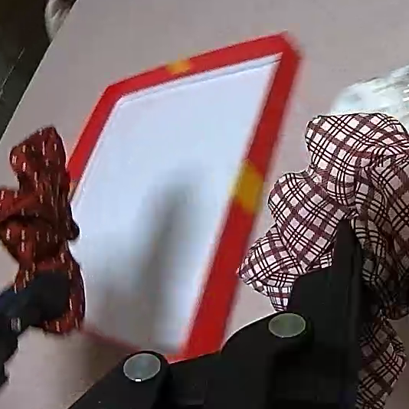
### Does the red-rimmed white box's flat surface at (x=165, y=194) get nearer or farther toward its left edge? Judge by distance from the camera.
farther

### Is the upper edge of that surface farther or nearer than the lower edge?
farther

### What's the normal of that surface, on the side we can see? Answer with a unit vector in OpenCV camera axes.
(-0.65, -0.44, -0.63)

